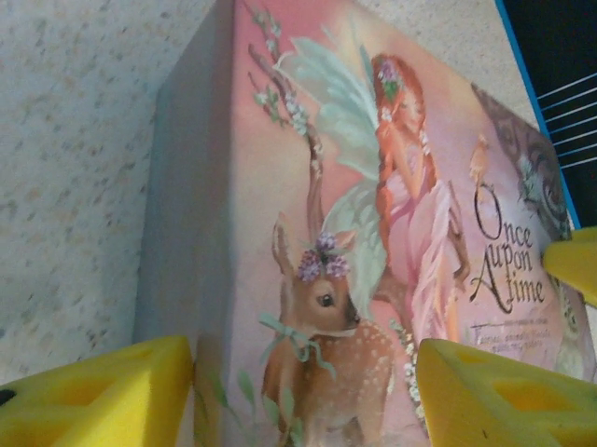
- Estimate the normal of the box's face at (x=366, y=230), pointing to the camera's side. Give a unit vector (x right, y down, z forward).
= [0.61, -0.19, -0.77]
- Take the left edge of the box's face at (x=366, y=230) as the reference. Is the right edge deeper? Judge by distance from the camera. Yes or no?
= Yes
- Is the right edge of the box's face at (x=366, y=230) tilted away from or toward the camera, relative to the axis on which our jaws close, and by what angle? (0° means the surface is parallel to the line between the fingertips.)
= 39° away from the camera
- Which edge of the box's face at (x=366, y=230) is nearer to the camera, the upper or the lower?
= The lower edge
